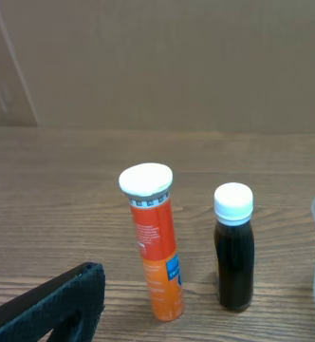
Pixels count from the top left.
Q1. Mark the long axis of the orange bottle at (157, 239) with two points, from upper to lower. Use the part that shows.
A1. (146, 163) and (170, 320)

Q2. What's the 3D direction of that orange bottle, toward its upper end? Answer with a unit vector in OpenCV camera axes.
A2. (-0.11, -0.86, -0.50)

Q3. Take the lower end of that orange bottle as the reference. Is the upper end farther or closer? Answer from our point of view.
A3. closer

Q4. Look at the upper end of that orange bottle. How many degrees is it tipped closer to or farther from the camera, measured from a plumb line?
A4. closer by 1 degree

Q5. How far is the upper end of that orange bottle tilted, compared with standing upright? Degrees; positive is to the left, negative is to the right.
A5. -1

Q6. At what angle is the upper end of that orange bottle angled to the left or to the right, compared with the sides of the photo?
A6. left by 9 degrees

